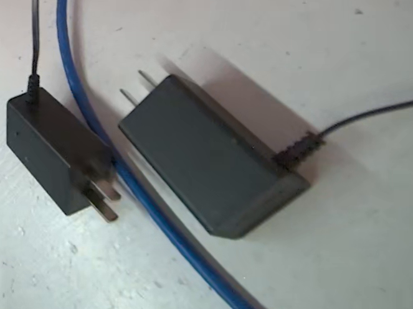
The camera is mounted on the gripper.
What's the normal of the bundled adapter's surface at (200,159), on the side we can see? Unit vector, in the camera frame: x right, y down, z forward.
x=-0.38, y=-0.10, z=-0.92
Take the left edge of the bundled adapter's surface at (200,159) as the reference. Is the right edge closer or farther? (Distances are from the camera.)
closer
